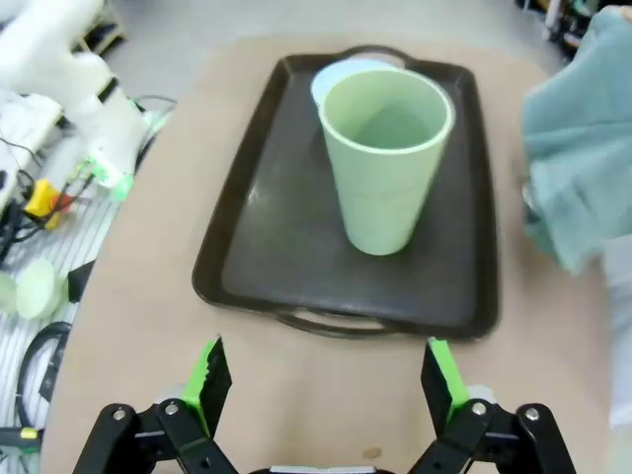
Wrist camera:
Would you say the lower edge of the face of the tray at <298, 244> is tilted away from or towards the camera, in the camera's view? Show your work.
Normal (right, down, forward): x=-0.13, y=-0.47, z=-0.87
Result: towards the camera
